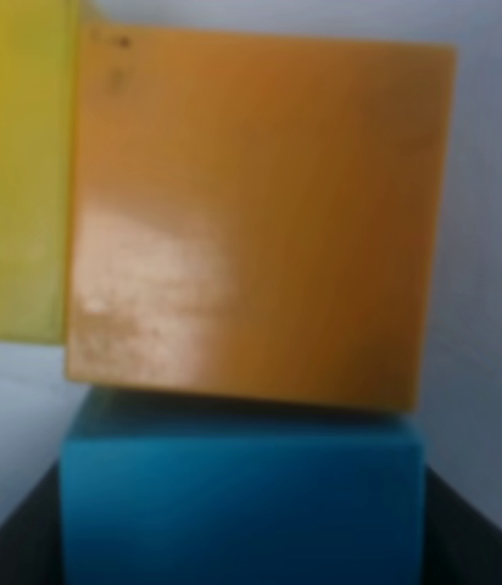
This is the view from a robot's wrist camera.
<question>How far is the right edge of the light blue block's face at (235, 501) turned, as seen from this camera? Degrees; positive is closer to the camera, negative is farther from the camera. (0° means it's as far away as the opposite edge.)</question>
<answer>-4</answer>
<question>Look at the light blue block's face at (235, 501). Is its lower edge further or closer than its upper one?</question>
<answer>Further.</answer>
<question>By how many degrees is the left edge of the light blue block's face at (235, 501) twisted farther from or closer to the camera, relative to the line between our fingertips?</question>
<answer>1 degree closer to the camera.</answer>
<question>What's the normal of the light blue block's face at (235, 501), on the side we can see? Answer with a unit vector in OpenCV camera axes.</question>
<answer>[0.09, 0.11, -0.99]</answer>
